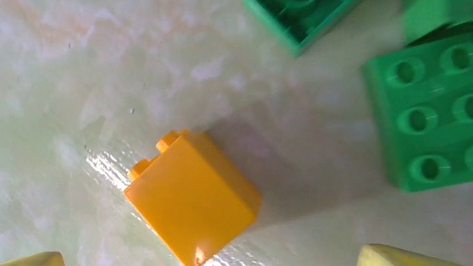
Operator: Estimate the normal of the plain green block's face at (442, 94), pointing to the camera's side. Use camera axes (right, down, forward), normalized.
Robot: x=-0.14, y=0.03, z=-0.99
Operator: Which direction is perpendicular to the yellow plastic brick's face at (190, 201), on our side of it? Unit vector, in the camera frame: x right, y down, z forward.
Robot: x=-0.09, y=0.03, z=-1.00
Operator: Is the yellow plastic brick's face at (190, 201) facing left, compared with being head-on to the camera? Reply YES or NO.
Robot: YES
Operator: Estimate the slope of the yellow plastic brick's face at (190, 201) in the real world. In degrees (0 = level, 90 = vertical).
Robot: 2 degrees.
